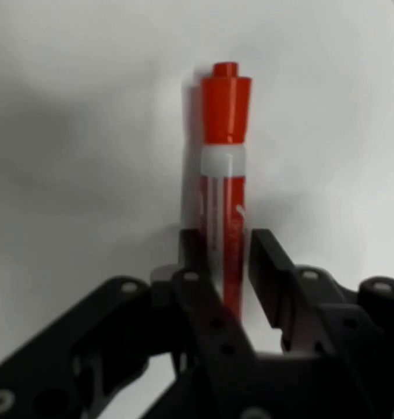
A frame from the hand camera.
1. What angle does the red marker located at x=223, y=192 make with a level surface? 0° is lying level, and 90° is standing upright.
5°
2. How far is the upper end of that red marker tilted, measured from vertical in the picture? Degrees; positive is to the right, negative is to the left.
-1
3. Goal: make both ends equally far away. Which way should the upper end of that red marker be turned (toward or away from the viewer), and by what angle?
turn it 8° away from the viewer
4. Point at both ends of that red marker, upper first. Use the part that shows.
x=221, y=62 and x=226, y=318
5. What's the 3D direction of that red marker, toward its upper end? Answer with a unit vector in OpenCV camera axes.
[-0.03, -0.99, -0.16]
